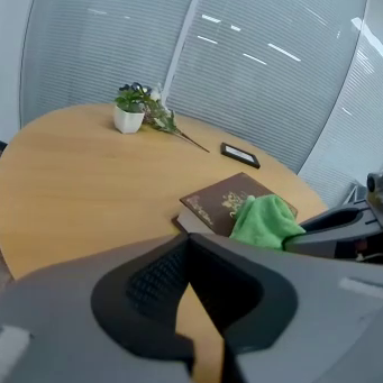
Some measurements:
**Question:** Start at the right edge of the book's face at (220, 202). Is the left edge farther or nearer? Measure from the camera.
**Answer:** Nearer.

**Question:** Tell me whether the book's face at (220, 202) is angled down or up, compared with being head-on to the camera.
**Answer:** Up.

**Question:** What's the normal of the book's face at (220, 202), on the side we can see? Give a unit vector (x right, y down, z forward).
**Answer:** (0.34, -0.75, -0.57)

